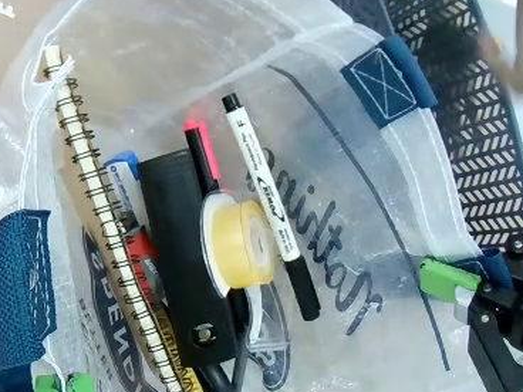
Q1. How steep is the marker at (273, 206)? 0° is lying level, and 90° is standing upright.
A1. 9°

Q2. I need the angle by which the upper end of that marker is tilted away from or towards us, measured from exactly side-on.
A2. 18° towards

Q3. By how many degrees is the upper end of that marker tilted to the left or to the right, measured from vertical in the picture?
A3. 21° left

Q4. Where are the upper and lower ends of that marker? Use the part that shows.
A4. (227, 95) and (313, 319)

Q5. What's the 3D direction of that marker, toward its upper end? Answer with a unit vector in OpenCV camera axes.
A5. (-0.35, -0.90, -0.27)

